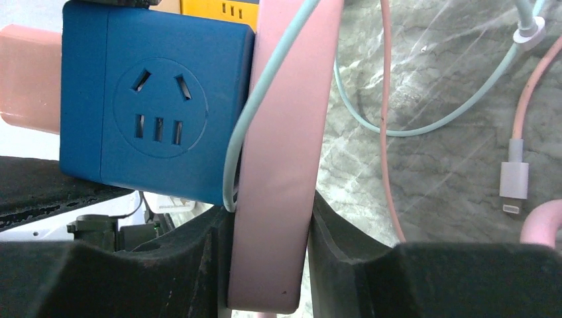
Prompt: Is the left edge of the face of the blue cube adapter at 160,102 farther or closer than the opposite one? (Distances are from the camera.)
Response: farther

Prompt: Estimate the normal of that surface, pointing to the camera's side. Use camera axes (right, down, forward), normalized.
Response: x=-0.12, y=0.18, z=-0.98

